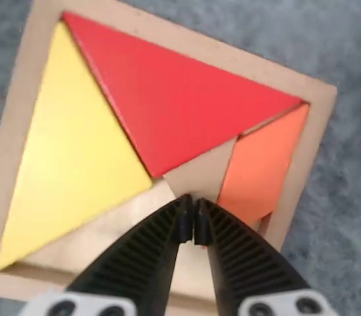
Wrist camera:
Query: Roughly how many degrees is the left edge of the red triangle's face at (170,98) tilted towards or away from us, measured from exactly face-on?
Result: towards us by 1°
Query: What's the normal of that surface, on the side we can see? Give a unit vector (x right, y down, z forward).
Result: [0.04, 0.14, -0.99]
